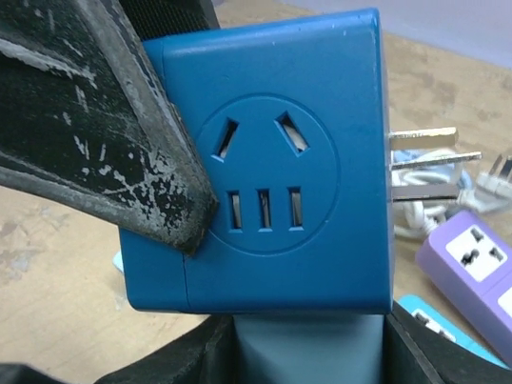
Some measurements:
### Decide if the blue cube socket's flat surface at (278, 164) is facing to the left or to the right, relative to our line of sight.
left

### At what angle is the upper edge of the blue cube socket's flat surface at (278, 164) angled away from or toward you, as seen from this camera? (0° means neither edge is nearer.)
0°

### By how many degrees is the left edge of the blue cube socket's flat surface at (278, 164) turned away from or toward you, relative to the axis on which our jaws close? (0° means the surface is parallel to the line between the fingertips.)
7° away

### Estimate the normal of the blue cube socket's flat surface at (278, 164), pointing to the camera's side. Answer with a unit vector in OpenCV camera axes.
[-0.26, 0.06, -0.96]

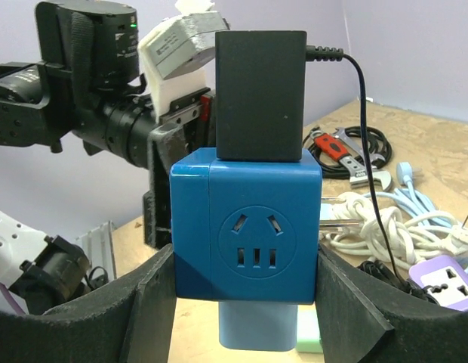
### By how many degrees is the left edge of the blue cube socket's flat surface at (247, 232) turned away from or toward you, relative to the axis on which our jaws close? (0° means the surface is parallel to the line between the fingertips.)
1° away

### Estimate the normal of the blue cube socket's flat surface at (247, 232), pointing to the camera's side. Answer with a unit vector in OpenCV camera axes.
[-0.06, 0.17, -0.98]

